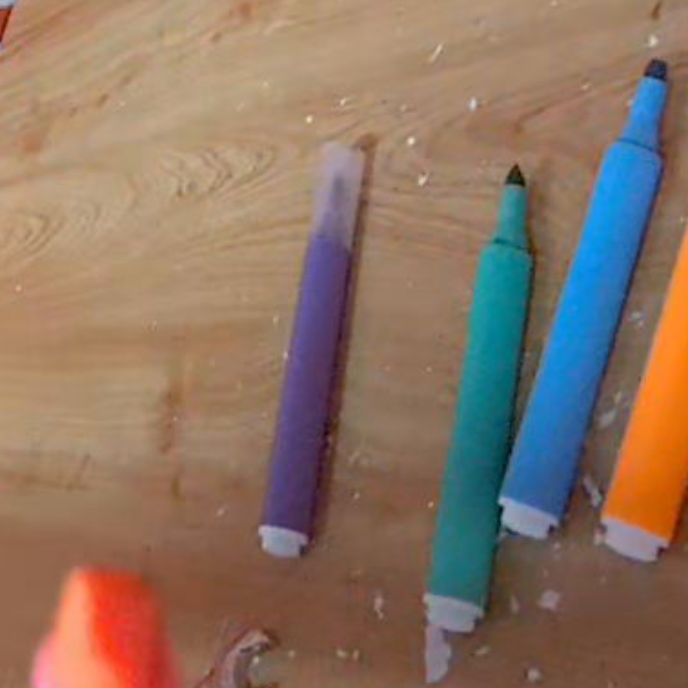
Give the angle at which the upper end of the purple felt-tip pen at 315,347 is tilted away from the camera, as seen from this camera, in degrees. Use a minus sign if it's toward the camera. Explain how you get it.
Ends: upper 345,143; lower 284,557
Axis, lower to upper (right, down, forward): [0.14, -0.92, 0.38]
Result: 22
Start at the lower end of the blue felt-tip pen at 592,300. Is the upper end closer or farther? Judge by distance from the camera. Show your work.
Ends: upper 663,62; lower 522,535
Axis, lower to upper (right, down, forward): [0.34, -0.93, 0.15]
Result: Farther.
